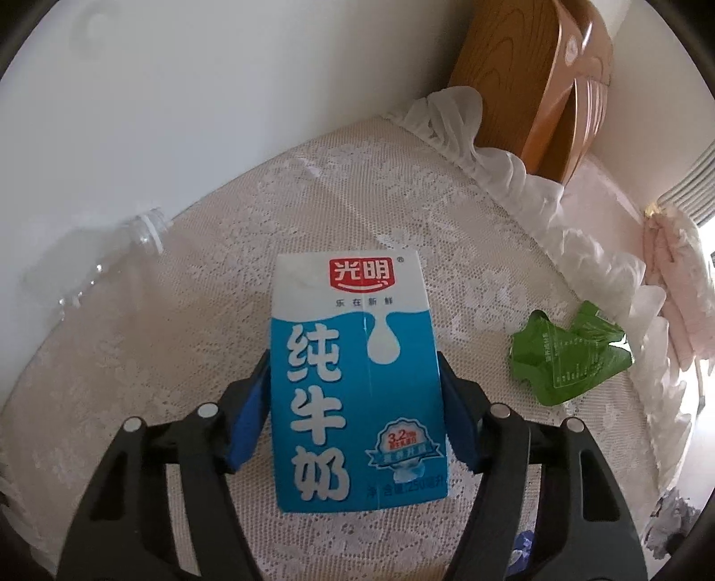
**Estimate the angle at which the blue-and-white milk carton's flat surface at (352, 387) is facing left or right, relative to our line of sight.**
3° right

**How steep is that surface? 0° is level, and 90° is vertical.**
1°

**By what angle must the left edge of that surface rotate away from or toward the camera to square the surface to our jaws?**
Turn it 2° away from the camera

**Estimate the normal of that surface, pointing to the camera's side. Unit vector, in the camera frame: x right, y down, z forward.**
[0.07, -0.42, -0.91]

